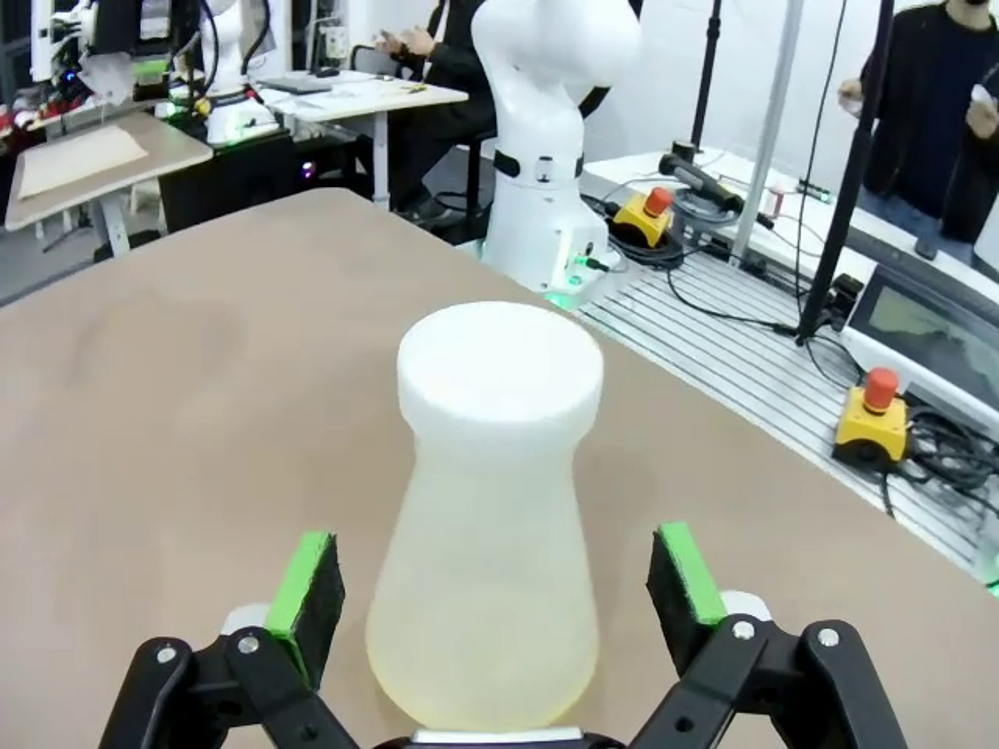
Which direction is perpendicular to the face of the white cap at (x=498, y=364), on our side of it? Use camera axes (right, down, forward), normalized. (0.05, -0.80, -0.60)
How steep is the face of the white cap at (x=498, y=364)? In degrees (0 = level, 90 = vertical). 1 degree
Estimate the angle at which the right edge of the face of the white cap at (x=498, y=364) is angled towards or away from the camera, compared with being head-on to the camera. away by 5 degrees
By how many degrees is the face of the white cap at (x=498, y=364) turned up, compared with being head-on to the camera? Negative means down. 54
